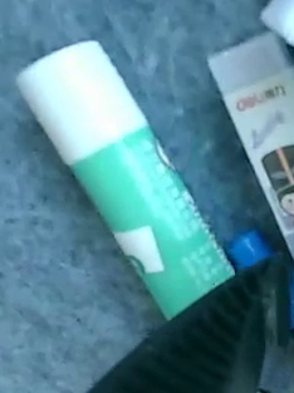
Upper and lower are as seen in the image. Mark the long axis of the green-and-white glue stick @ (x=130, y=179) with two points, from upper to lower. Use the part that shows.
(x=52, y=53) and (x=202, y=297)
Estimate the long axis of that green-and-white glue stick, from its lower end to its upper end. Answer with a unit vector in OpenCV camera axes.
(-0.50, -0.86, -0.08)
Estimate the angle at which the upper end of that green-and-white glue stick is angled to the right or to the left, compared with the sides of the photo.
31° to the left
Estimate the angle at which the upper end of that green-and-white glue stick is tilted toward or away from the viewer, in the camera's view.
3° toward the viewer
